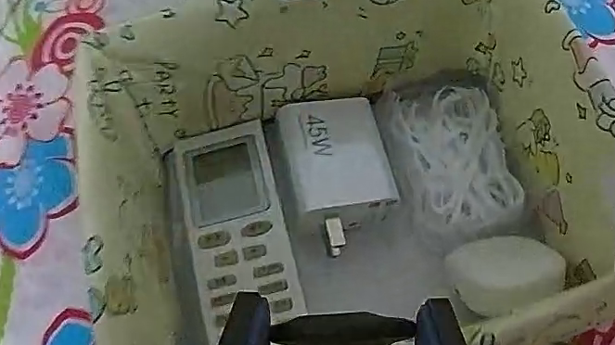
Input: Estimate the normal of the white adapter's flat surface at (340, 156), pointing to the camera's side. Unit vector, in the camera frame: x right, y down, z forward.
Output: (0.12, -0.47, -0.88)
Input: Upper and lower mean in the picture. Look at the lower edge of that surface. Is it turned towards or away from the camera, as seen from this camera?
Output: towards the camera
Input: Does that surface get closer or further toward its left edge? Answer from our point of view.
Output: closer
